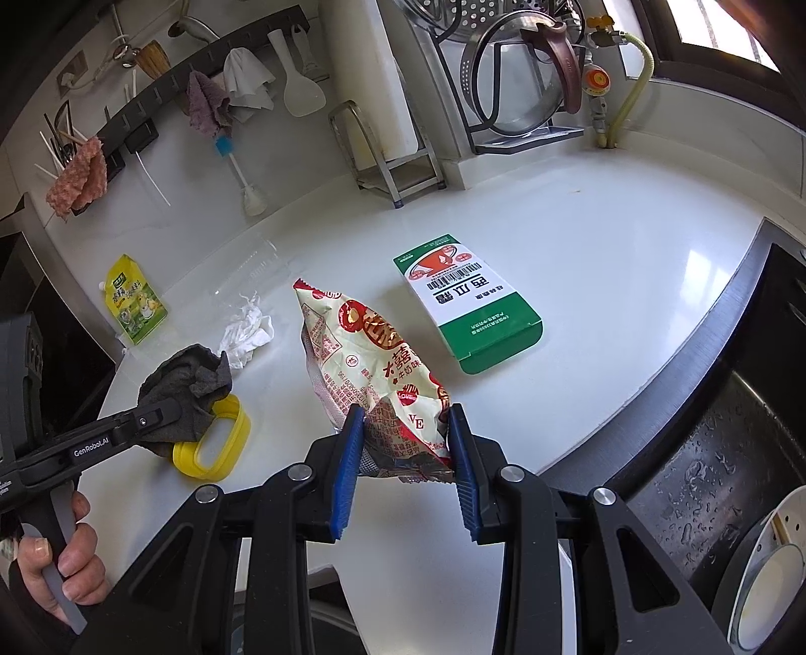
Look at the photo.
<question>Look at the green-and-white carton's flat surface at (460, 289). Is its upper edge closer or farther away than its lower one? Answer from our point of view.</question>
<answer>Farther away.</answer>
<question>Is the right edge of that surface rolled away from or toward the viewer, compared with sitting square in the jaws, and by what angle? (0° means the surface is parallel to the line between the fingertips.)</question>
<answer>Toward the viewer by 19 degrees.</answer>
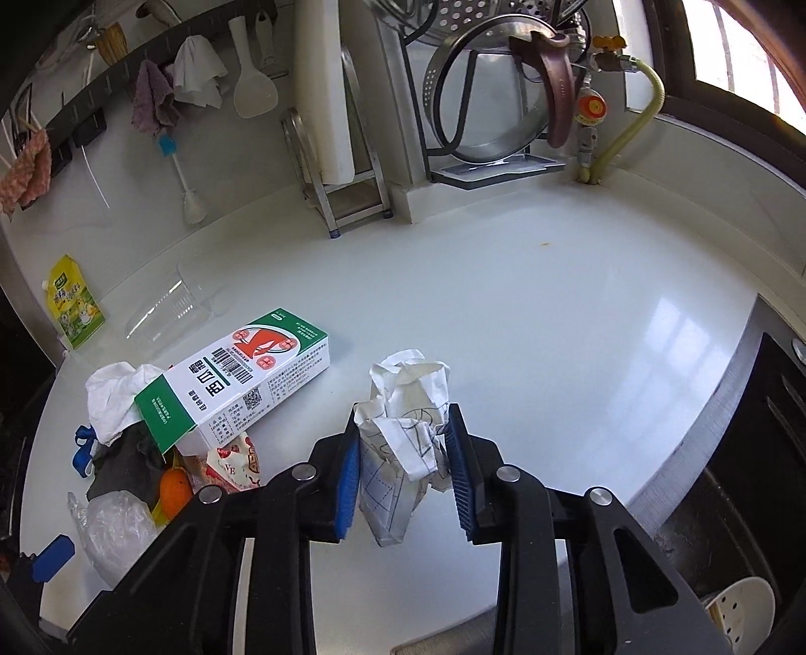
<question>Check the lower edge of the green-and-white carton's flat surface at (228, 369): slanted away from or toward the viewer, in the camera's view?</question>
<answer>Toward the viewer.</answer>
